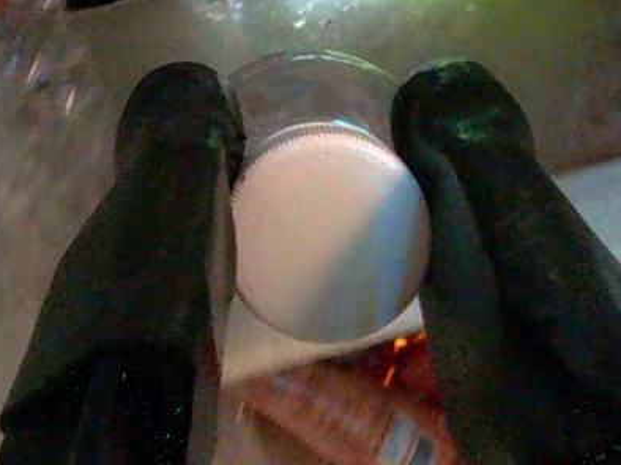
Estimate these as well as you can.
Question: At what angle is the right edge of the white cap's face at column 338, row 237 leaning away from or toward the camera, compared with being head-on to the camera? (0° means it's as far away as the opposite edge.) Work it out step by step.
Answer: Normal (right, down, forward): x=0.01, y=0.22, z=-0.98
Result: 3° away

